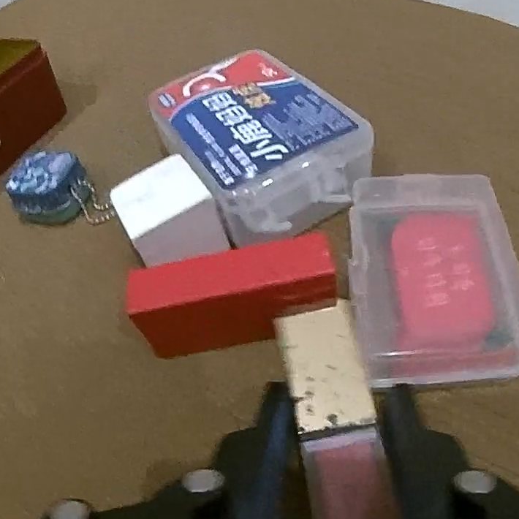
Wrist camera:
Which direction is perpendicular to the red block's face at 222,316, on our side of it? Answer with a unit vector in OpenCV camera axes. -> x=0.09, y=0.72, z=-0.68
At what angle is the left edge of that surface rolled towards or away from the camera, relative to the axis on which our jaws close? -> 13° towards
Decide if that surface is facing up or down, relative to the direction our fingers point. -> Down
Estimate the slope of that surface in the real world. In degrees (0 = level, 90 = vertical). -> 83°
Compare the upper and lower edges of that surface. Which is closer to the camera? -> Upper
